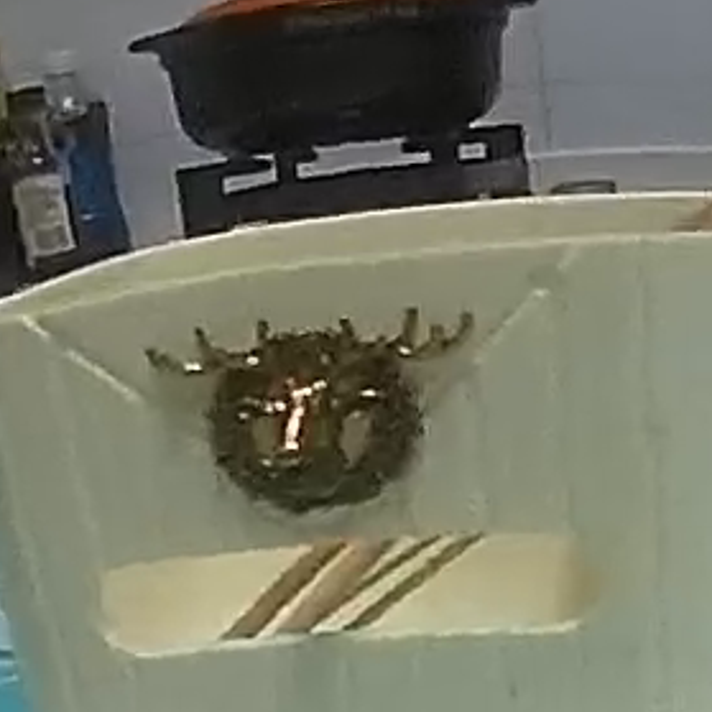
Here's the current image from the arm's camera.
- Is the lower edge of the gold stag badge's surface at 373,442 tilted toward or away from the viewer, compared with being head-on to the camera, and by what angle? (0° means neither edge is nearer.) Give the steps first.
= Normal (right, down, forward): x=-0.27, y=0.15, z=-0.95
Result: away by 12°
